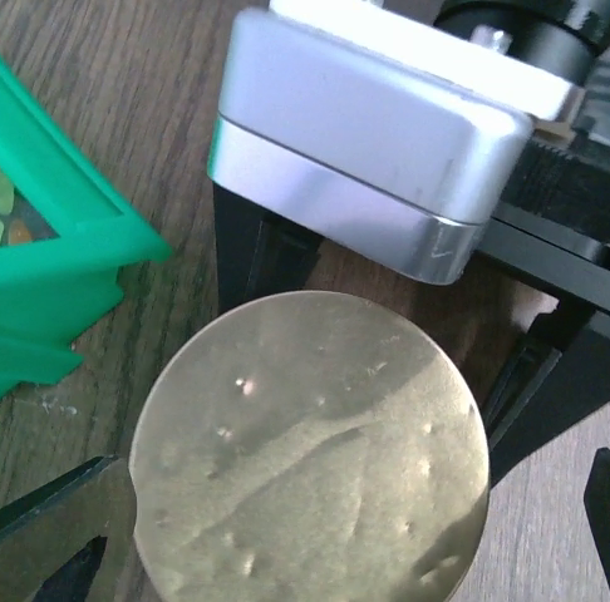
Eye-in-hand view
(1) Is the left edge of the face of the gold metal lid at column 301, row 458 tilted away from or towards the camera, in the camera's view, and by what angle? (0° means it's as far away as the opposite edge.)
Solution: 6 degrees away from the camera
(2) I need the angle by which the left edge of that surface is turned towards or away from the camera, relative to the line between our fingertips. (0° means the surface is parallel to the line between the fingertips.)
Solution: 1 degree towards the camera
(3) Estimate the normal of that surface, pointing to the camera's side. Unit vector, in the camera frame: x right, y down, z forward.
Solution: x=-0.10, y=-0.31, z=-0.95
